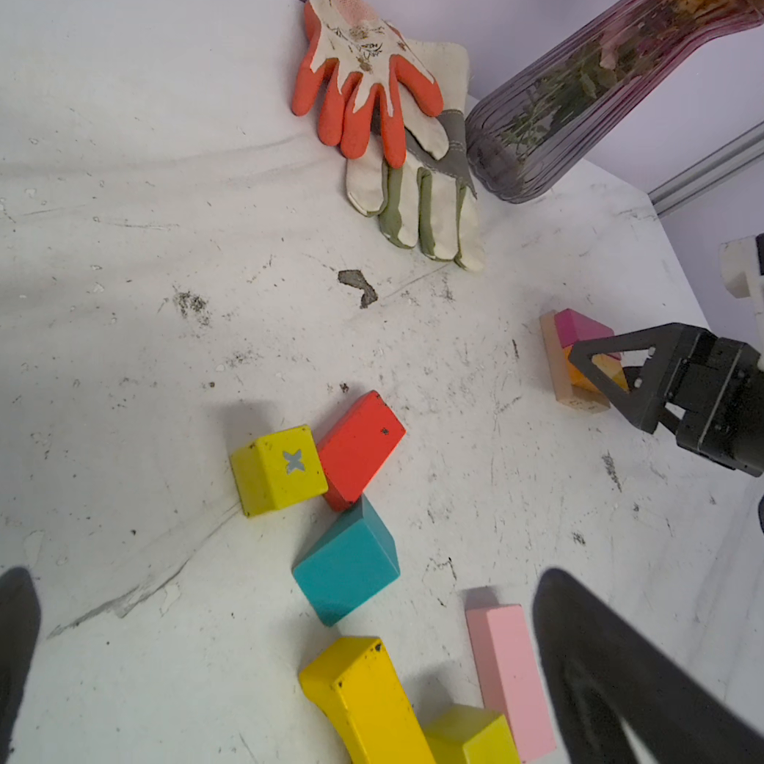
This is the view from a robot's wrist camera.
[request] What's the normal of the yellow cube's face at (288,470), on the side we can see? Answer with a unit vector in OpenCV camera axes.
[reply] [0.63, -0.32, -0.71]
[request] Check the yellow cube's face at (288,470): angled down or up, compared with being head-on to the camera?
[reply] Up
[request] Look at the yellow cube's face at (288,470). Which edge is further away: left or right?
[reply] The right edge
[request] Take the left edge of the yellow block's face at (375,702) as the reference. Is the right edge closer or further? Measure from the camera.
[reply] Further
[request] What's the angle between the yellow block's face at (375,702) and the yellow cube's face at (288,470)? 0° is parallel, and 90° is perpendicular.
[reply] 1°
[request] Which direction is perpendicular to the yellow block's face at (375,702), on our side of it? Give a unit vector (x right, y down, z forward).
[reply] [0.62, -0.33, -0.71]
